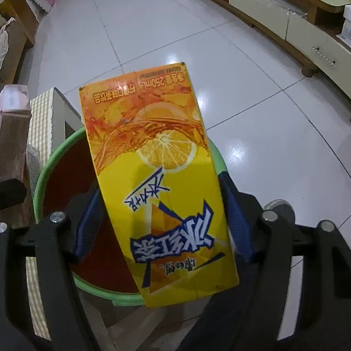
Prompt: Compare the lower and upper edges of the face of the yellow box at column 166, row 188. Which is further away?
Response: Lower.

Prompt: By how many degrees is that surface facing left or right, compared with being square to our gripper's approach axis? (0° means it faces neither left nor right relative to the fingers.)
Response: 1° right.

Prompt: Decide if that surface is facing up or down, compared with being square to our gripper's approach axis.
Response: Up.

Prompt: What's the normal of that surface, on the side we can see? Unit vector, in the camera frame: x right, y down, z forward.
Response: x=0.07, y=0.12, z=-0.99

